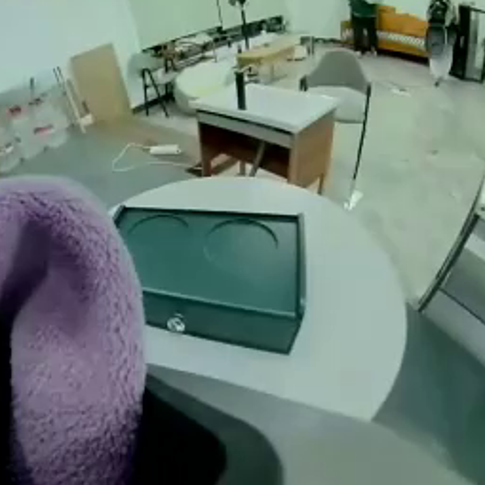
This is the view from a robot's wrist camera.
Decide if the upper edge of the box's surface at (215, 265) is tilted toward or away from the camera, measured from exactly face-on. Away.
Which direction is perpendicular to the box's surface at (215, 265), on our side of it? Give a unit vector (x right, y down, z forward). x=0.02, y=-0.72, z=-0.70
